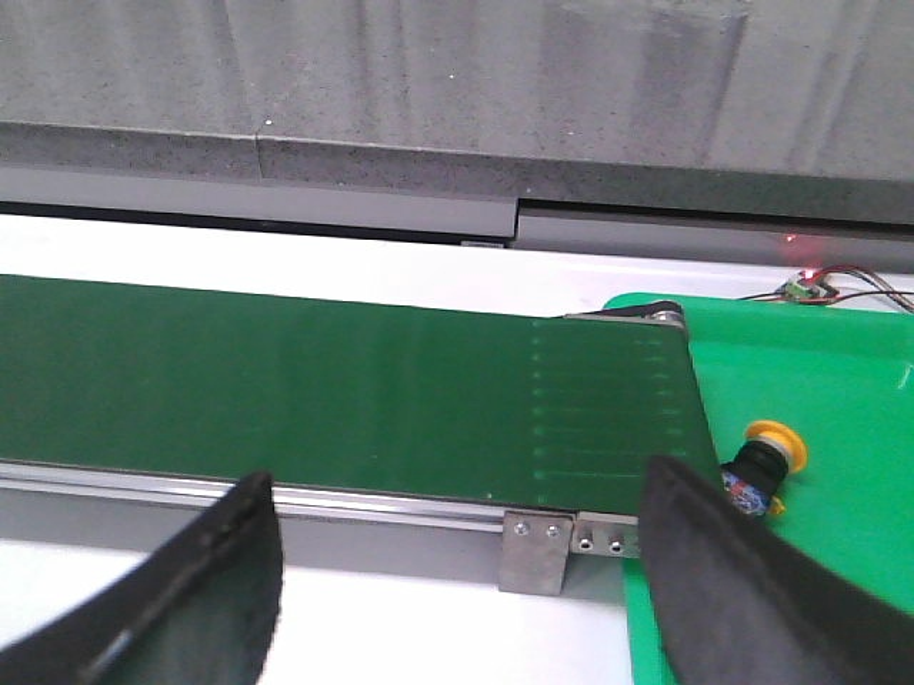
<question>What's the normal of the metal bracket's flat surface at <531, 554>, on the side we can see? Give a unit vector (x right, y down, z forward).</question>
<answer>(-0.10, 0.63, -0.77)</answer>
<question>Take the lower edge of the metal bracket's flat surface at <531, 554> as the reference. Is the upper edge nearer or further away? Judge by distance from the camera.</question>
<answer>Nearer.</answer>
